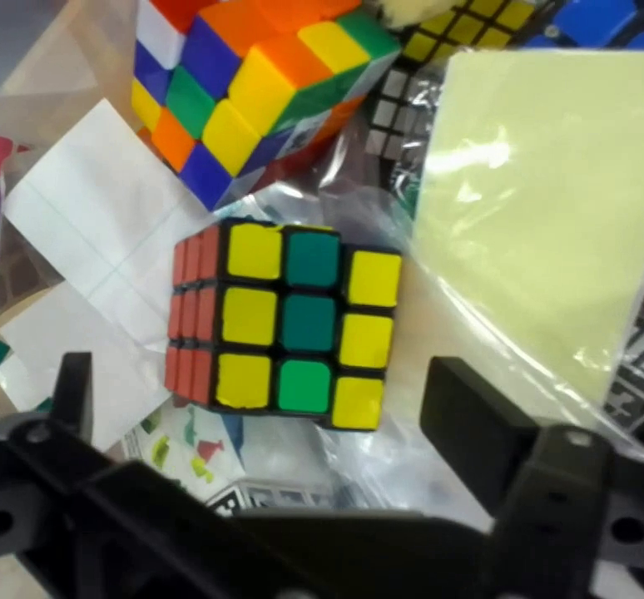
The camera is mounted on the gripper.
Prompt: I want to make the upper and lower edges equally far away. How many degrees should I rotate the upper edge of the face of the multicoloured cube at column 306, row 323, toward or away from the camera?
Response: turn it away from the camera by 4 degrees

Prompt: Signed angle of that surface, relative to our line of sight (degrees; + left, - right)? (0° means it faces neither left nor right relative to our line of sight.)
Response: -24

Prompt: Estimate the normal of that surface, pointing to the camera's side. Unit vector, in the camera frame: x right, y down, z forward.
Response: x=0.43, y=0.03, z=-0.90

